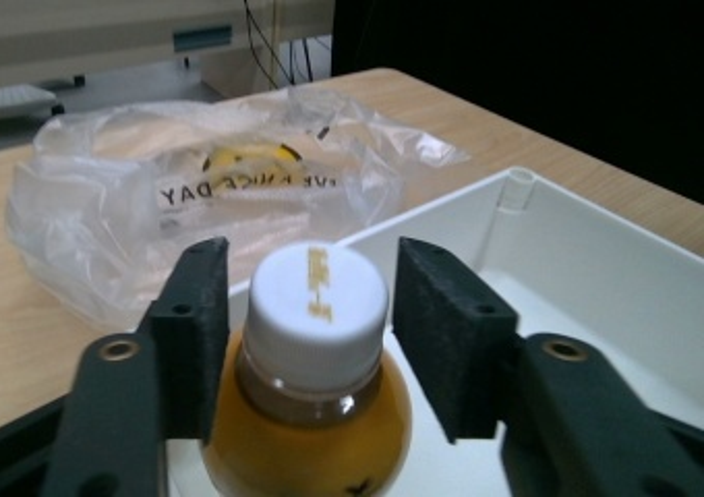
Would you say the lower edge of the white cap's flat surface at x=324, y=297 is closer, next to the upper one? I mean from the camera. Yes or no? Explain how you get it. Normal (right, down, forward): [0.19, -0.74, -0.65]
Result: Yes
